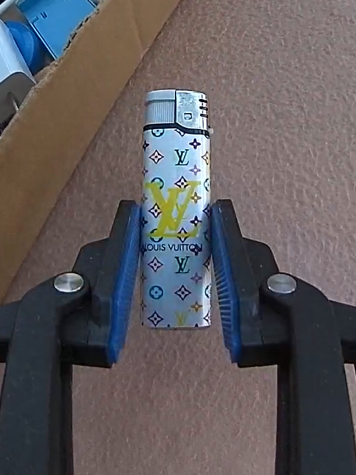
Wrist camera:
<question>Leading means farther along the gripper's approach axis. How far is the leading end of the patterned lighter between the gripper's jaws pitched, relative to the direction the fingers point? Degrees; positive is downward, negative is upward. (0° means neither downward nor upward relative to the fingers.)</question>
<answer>-57</answer>
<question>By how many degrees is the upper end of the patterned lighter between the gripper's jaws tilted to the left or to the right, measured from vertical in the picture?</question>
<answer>right by 2 deg</answer>
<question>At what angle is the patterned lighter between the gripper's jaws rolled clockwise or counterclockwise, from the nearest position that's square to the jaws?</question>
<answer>CW by 2 deg</answer>
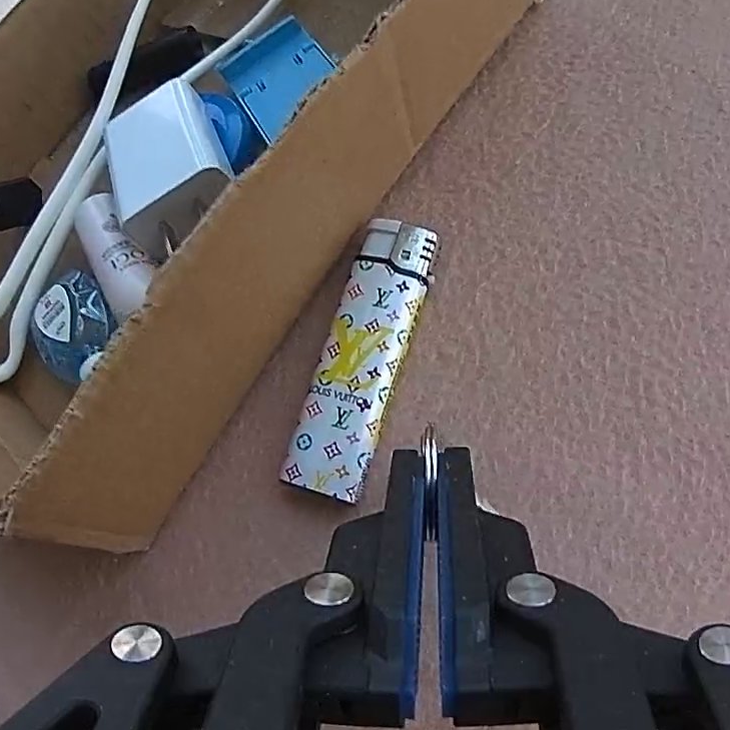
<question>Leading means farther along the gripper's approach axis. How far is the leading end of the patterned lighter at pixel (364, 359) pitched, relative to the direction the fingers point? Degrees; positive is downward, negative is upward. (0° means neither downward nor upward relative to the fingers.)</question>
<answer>-55</answer>
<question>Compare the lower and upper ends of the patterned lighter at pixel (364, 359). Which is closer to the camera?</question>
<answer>lower</answer>
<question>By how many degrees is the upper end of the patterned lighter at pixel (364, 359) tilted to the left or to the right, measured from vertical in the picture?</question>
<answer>right by 19 deg</answer>
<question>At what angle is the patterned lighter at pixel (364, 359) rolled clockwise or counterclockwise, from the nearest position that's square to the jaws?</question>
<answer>CW by 20 deg</answer>
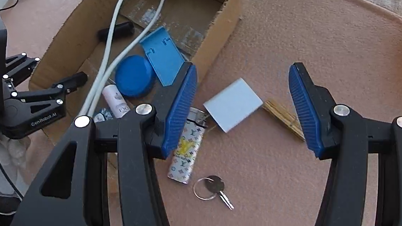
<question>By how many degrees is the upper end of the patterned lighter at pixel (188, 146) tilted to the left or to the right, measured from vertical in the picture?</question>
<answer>right by 18 deg</answer>
